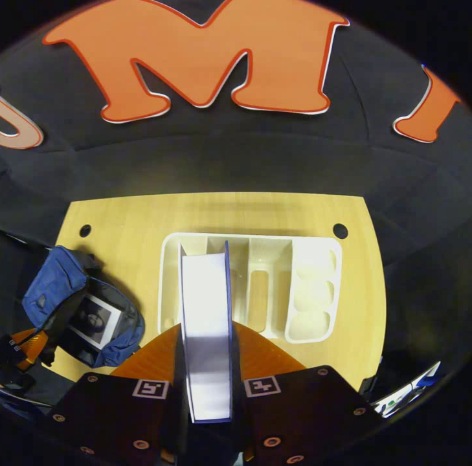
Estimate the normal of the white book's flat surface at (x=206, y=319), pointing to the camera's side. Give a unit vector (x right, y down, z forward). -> x=0.09, y=-0.35, z=-0.93
